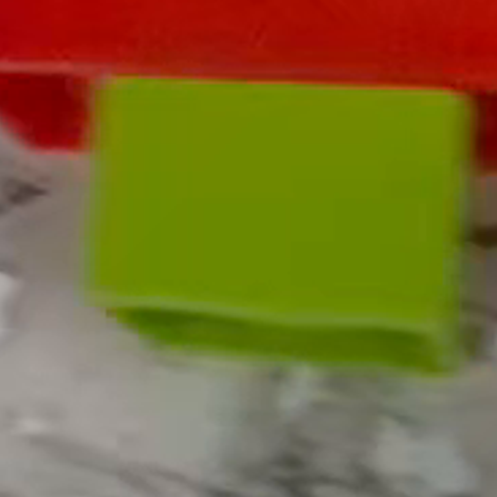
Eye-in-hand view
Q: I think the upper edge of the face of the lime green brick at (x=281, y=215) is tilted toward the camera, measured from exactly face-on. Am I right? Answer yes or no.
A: no
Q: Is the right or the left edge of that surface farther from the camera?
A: left
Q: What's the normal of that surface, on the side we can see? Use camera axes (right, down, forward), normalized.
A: [-0.17, -0.18, -0.97]
